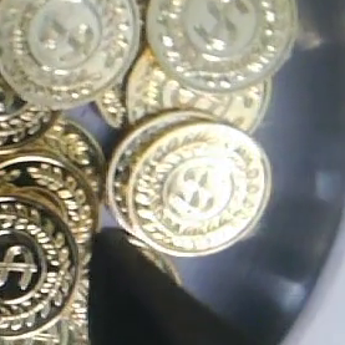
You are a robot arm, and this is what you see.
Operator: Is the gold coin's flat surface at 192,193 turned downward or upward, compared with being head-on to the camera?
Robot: Down.
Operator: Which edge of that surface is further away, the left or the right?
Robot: Right.
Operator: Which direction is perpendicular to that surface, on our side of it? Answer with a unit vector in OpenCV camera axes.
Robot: [0.35, 0.28, -0.90]
